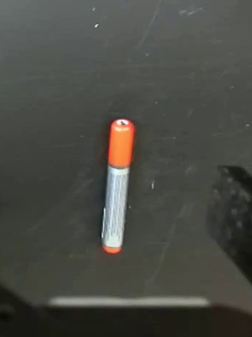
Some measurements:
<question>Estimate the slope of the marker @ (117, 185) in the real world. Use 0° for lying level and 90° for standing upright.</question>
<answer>0°.</answer>
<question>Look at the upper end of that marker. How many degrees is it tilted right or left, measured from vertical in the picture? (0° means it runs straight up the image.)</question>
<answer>6° right.</answer>
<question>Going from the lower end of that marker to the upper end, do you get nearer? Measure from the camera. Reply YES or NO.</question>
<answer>YES</answer>
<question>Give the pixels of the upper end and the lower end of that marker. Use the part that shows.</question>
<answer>(124, 119) and (110, 253)</answer>
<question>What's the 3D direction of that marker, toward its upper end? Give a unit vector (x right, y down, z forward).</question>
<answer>x=0.10, y=-0.85, z=-0.52</answer>
